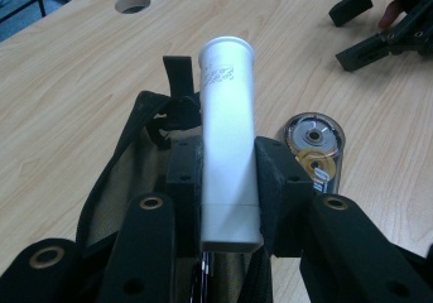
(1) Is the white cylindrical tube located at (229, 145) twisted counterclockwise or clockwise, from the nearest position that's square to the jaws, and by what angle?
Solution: 0°
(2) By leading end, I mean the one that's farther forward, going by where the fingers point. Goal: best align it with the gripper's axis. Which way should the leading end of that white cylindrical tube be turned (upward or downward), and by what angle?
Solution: turn it 47° down
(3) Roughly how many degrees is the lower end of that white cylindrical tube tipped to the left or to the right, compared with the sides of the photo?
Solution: 2° right
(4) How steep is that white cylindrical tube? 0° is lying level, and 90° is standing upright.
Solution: 8°
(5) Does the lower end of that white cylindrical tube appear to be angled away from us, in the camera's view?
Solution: no
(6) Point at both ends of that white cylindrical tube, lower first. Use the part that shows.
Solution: (234, 252) and (225, 36)
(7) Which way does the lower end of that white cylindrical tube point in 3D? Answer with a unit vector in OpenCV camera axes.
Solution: (0.02, 0.90, -0.43)
